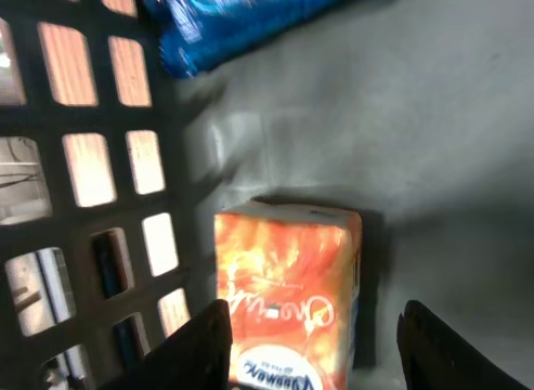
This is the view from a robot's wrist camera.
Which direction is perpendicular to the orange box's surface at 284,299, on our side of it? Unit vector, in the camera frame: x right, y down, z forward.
x=-0.41, y=0.12, z=-0.91
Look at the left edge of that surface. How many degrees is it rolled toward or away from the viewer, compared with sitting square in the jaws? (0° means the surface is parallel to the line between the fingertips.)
17° away from the viewer.
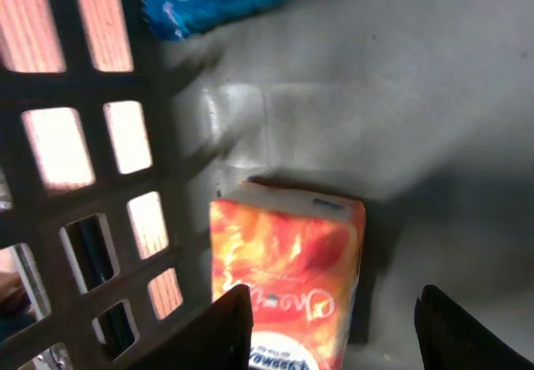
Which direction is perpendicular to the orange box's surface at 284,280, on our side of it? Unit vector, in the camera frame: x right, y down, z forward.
x=-0.38, y=0.26, z=-0.89
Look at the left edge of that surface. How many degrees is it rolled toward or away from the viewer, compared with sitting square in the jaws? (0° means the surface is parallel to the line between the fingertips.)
11° away from the viewer.
